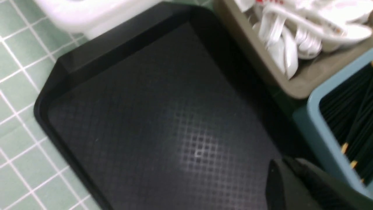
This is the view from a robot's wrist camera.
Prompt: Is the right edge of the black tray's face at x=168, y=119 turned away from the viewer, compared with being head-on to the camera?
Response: yes

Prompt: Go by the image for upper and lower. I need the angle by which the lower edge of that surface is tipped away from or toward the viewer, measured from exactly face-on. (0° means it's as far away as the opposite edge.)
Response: toward by 6 degrees

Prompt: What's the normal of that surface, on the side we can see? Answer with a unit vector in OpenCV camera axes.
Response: [0.23, -0.16, -0.96]

